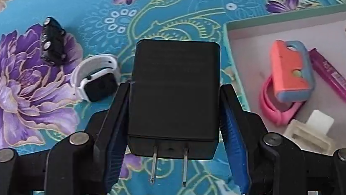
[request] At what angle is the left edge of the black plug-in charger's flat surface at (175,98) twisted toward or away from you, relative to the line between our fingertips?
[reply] Away from me by 1 degree.
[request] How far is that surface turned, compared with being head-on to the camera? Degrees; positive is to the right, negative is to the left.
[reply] 0
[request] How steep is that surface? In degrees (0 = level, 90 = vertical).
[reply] 13 degrees.
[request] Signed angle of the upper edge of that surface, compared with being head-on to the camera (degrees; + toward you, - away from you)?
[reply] -17
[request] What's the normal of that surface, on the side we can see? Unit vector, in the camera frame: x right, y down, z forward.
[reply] [-0.01, -0.29, -0.96]
